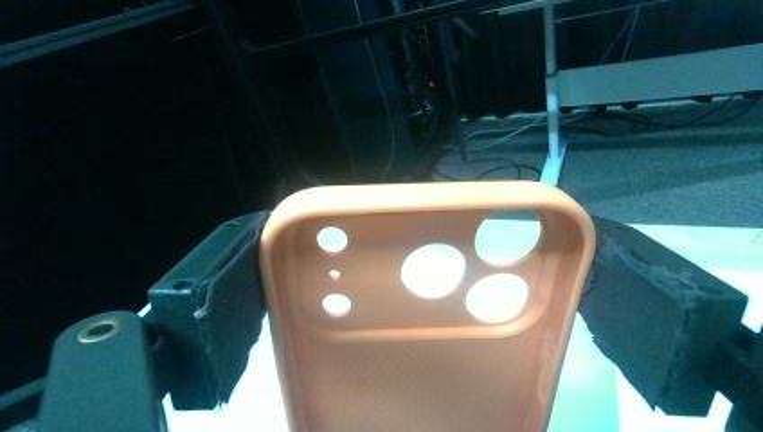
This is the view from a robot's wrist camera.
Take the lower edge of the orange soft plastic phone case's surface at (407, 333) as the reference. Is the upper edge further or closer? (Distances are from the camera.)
closer
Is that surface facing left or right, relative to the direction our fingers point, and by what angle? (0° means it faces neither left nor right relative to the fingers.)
left by 1 degree
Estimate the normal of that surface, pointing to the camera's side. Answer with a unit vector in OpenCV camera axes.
(-0.01, 0.30, -0.95)
